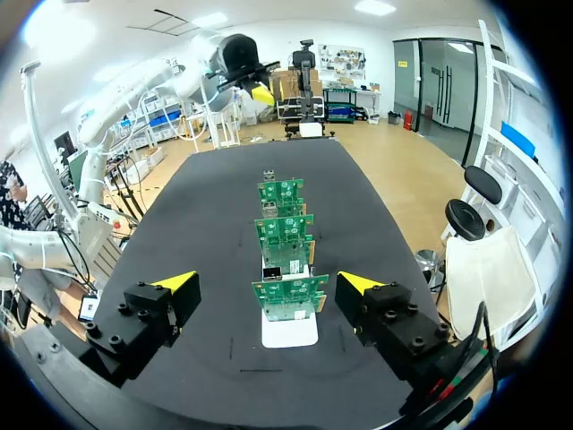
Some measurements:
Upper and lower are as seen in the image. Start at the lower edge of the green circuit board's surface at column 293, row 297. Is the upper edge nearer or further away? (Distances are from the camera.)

nearer

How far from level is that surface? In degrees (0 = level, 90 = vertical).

89°

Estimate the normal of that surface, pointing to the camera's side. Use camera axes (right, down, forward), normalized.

x=0.06, y=0.68, z=-0.73

